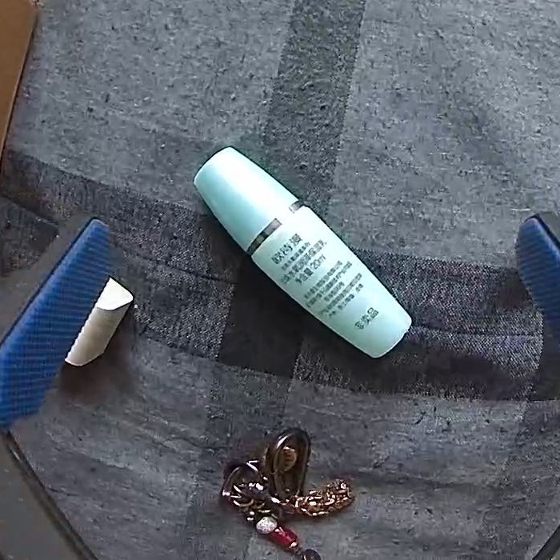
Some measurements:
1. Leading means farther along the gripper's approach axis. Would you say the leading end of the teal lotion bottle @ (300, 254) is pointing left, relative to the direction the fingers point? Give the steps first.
Ends: left (208, 159); right (397, 343)
Axis, right to left (right, down, forward): (-0.70, -0.71, 0.01)
Fingers: (0.07, -0.62, 0.78)
Result: yes
